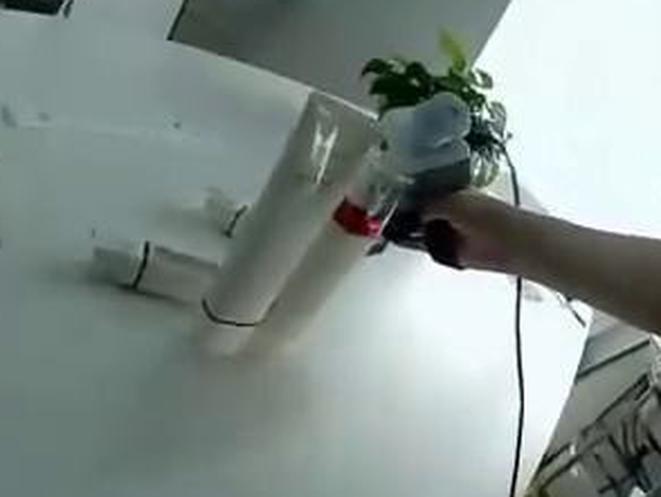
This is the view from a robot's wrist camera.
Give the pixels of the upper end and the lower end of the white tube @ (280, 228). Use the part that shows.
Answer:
(350, 103) and (207, 352)
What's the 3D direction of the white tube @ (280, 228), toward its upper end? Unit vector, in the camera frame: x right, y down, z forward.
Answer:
[0.51, -0.77, -0.38]
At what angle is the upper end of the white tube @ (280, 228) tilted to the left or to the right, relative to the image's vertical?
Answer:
Right by 30 deg
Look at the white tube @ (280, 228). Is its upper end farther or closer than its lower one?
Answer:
Closer
